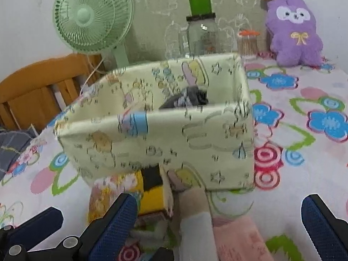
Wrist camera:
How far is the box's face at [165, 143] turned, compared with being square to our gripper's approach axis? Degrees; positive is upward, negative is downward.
-22
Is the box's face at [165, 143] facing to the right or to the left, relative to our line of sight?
to the left
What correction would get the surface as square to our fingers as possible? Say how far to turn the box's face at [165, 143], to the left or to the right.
0°
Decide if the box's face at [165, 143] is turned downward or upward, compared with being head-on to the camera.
downward
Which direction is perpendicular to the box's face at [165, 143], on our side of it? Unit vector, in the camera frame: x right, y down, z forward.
(-0.15, 0.58, -0.80)
